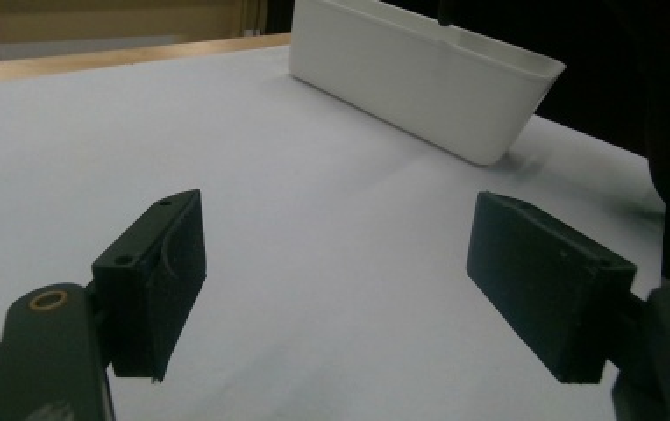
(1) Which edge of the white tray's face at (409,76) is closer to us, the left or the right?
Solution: The right edge.
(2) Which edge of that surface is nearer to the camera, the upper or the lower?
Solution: The upper edge.
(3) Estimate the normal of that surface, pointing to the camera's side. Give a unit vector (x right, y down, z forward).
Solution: (-0.56, 0.43, -0.71)
